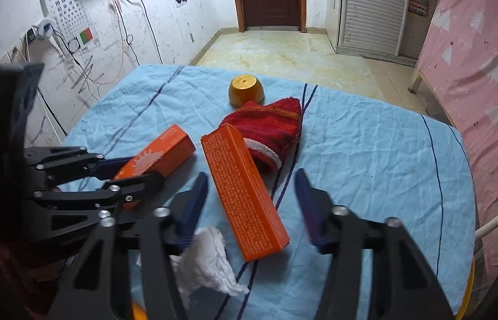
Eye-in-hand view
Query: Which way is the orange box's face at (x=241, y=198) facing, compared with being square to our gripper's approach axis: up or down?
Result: Up
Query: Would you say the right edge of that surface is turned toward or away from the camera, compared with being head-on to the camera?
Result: Toward
